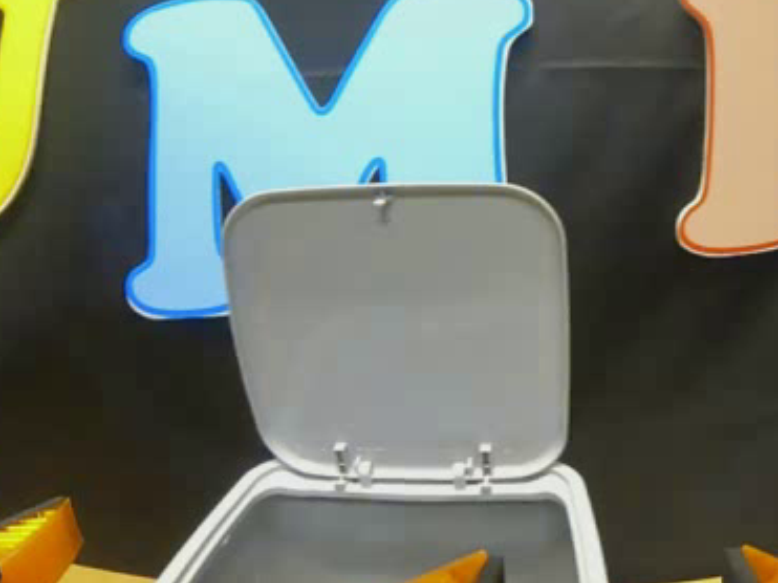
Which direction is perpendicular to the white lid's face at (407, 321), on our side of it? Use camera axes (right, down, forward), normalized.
[-0.20, 0.33, -0.92]
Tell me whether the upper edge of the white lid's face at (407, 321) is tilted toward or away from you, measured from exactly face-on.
toward
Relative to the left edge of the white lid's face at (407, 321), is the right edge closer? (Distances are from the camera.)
yes
